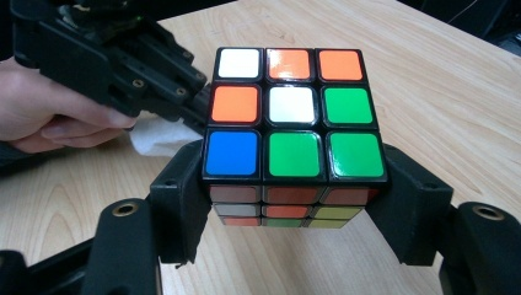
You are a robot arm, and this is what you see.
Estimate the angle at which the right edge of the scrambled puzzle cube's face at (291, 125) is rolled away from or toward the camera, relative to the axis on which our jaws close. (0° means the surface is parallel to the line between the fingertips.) 0 degrees
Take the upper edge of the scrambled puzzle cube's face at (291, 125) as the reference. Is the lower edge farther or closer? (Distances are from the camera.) closer
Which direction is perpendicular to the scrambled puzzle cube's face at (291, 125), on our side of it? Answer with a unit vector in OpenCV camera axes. (0.00, -0.47, -0.88)
